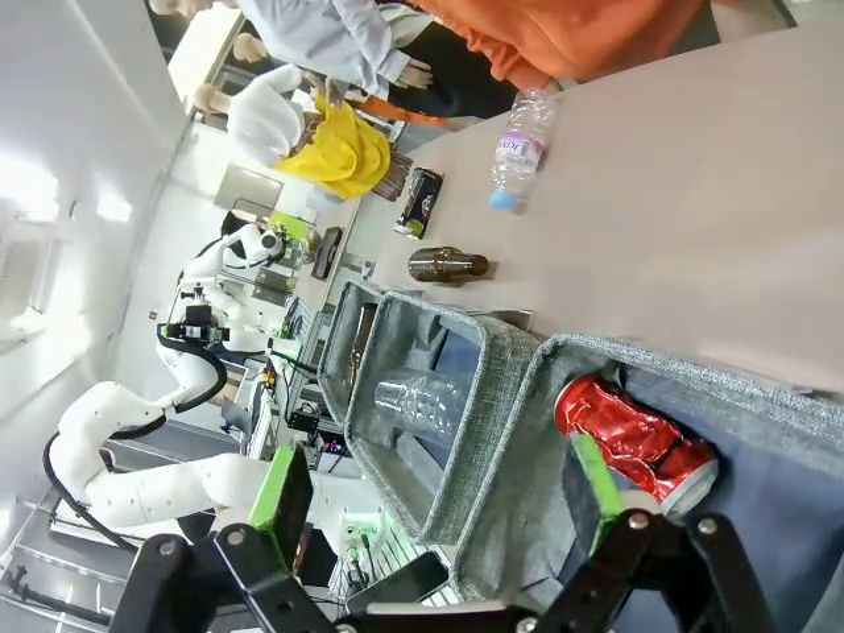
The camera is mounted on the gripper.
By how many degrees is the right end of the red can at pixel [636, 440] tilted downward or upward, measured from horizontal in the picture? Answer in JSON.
{"direction": "down", "degrees": 38}
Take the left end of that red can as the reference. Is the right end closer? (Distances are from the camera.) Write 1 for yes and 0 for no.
1
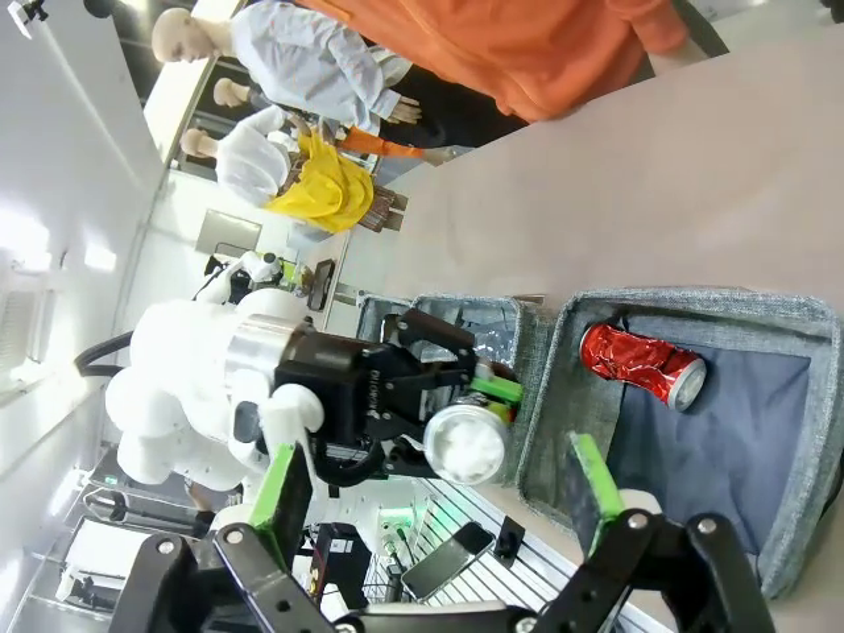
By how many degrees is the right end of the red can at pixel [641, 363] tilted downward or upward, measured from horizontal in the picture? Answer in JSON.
{"direction": "down", "degrees": 19}
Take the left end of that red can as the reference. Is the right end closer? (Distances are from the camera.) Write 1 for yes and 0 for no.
1
